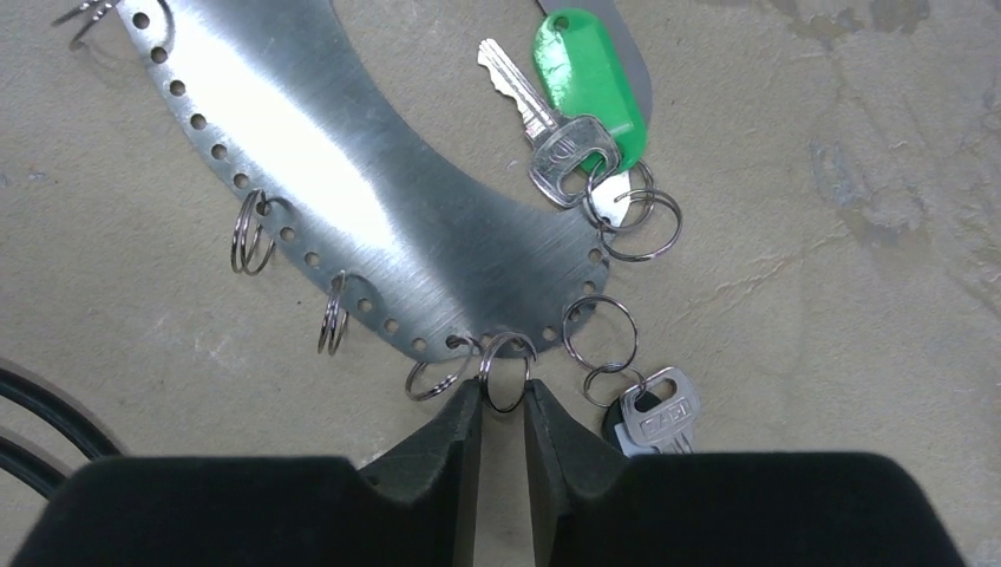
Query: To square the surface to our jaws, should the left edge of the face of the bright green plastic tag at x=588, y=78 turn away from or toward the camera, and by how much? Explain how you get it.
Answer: Normal (right, down, forward): [0.01, 0.08, -1.00]
Line between the fingertips: [1.00, 0.00, -0.02]
Result: turn it 2 deg away from the camera
